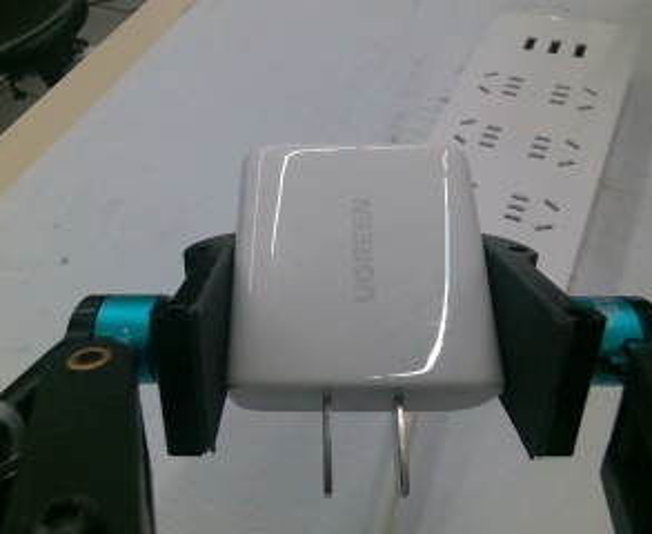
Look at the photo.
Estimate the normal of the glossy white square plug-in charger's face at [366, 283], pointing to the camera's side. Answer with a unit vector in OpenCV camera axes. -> x=-0.02, y=-0.42, z=-0.91
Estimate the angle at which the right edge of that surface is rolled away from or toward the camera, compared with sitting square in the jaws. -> toward by 3°
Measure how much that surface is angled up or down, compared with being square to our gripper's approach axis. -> up by 43°
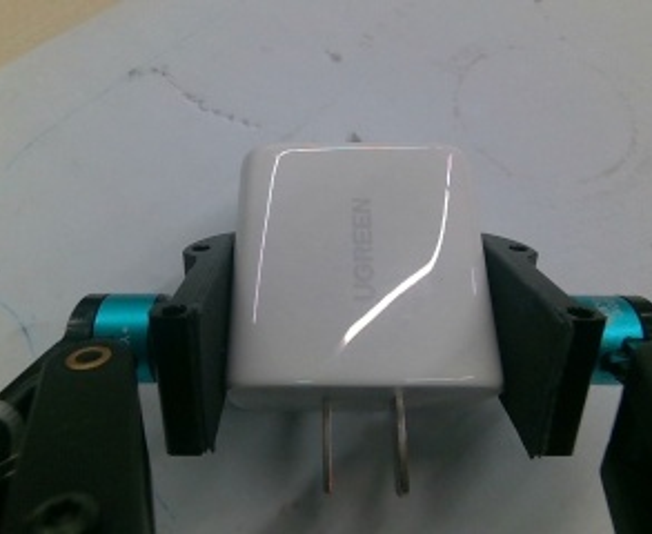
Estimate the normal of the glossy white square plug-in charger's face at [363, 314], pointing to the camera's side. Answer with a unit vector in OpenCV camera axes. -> x=0.03, y=-0.32, z=-0.95
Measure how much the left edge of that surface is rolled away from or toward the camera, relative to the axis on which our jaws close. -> 0°
